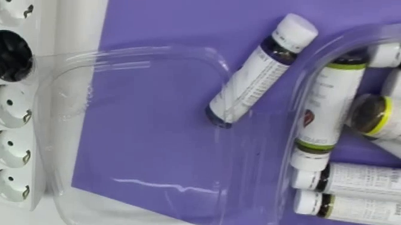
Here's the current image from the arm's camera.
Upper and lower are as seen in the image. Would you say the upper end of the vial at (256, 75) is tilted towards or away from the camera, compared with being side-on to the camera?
towards the camera

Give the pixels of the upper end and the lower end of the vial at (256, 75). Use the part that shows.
(305, 19) and (213, 124)

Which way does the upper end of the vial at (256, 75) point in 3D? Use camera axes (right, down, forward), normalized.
[0.56, -0.72, -0.41]

